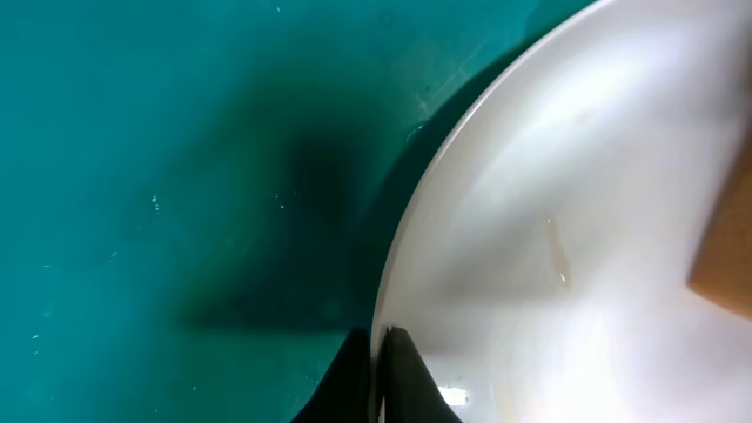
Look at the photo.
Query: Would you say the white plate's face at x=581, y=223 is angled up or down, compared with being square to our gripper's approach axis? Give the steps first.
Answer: Normal (right, down, forward): (0.11, 0.17, -0.98)
Fingers: (0.01, -0.44, 0.90)
Result: Up
